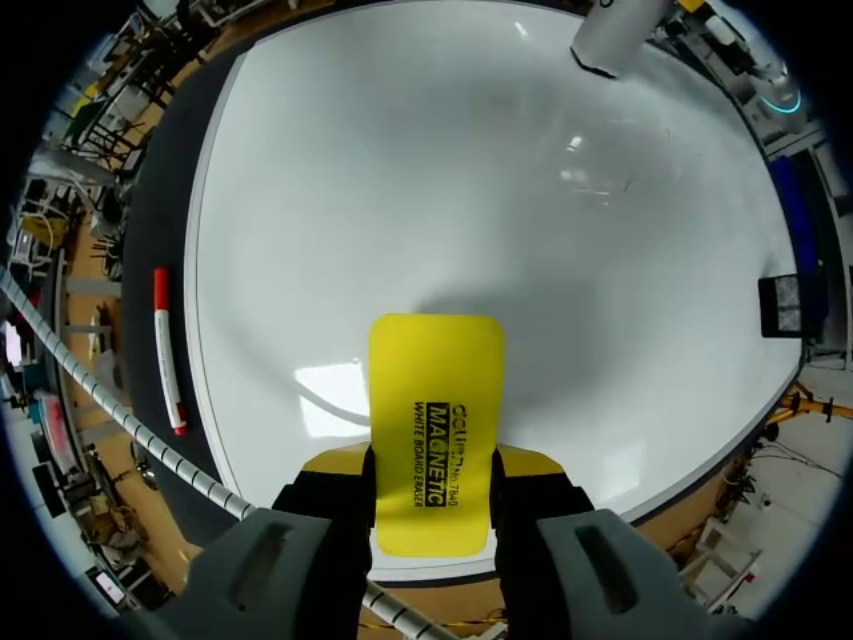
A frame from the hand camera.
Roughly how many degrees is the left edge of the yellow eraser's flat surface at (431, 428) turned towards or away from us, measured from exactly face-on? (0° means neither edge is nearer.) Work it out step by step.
Normal (right, down, forward): x=0.02, y=-0.12, z=-0.99
Result: Towards by 2°
